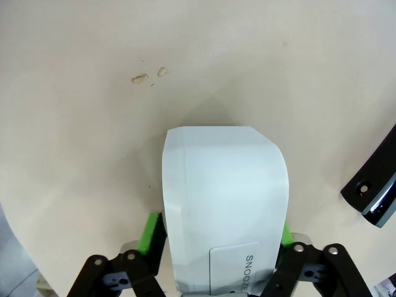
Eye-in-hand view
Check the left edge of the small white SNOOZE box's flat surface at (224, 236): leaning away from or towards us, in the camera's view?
Towards us.
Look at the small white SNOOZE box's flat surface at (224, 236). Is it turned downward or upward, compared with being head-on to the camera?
Downward.
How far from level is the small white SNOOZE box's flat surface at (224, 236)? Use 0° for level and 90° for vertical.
6 deg.
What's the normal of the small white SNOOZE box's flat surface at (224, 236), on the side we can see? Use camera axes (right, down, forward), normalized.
[0.11, 0.22, -0.97]
